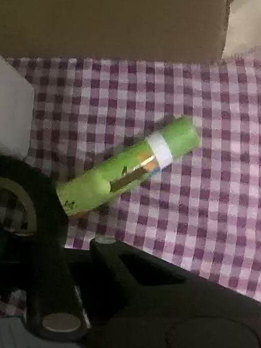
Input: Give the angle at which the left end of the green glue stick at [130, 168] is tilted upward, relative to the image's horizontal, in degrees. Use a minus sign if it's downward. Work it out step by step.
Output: Ends: left [63, 208]; right [194, 125]
Result: -32
